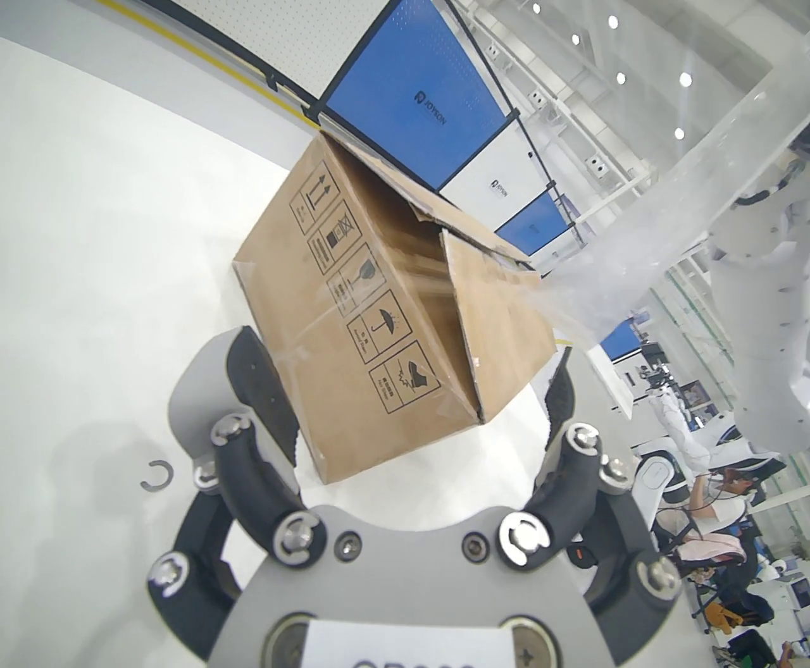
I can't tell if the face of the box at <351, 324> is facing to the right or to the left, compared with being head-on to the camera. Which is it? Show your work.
Normal (right, down, forward): (-0.55, 0.09, -0.83)
Result: left

